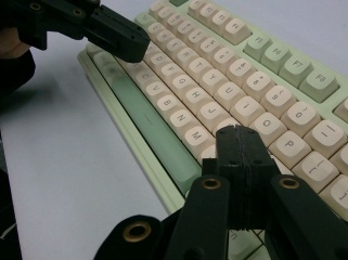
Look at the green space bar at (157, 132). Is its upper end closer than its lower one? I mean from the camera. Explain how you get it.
Ends: upper (115, 77); lower (196, 184)
Axis, lower to upper (right, down, forward): [-0.50, -0.62, 0.61]
Result: no
